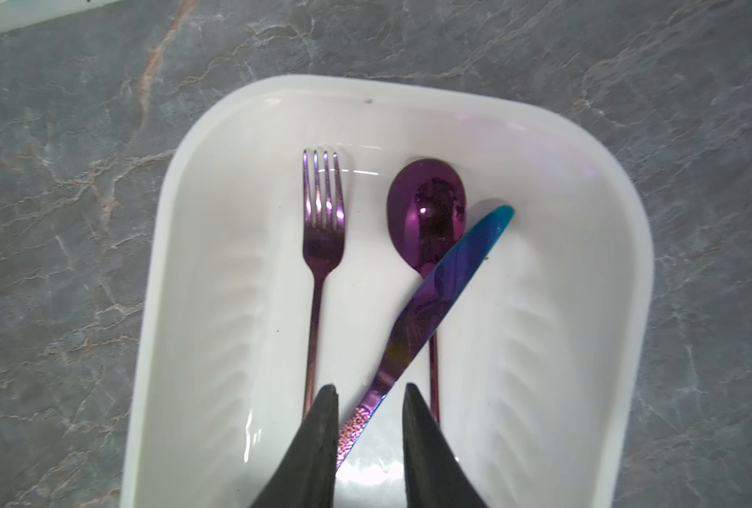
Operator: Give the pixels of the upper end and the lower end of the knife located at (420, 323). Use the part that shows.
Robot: (500, 200) and (330, 459)
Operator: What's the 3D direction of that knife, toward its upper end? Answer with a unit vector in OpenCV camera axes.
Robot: x=0.54, y=-0.83, z=-0.15
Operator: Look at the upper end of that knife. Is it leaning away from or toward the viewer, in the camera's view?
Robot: Toward
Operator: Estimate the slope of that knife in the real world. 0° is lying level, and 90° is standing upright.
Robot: 3°
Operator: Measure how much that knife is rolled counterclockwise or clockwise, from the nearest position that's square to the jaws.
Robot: 34° CW
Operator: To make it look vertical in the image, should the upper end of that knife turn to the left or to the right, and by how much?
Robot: Turn it 33° left
